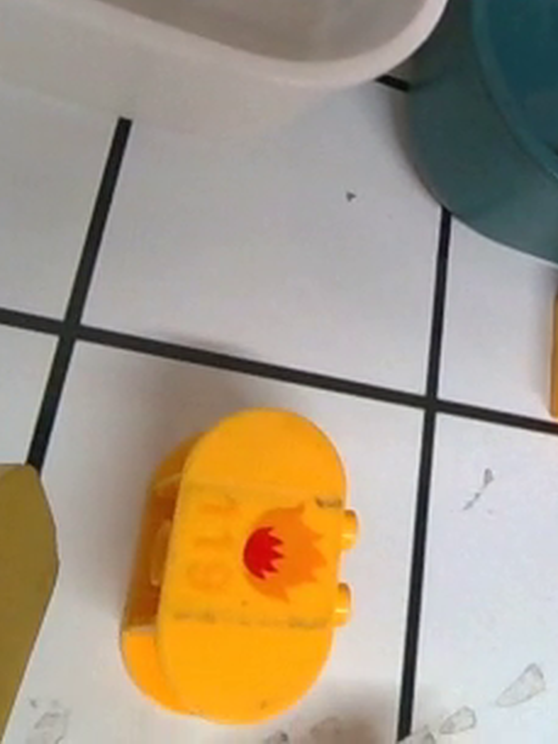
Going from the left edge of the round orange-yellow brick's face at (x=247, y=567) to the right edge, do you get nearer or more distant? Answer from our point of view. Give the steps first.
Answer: Normal (right, down, forward): (0.32, -0.18, -0.93)
Result: more distant
